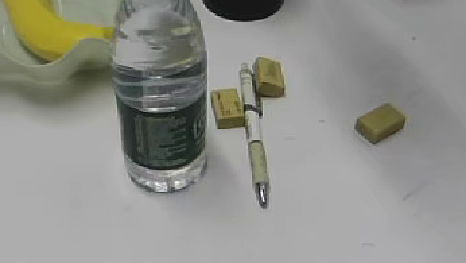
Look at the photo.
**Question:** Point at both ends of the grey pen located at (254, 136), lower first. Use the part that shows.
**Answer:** (264, 208) and (244, 63)

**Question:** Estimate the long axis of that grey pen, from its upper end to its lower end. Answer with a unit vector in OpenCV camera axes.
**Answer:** x=0.08, y=0.71, z=-0.70

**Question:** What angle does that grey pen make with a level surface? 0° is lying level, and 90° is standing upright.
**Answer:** 1°

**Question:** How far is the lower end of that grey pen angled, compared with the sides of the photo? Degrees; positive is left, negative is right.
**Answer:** -8

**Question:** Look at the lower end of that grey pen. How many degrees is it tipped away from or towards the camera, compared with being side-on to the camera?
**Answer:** 44° towards

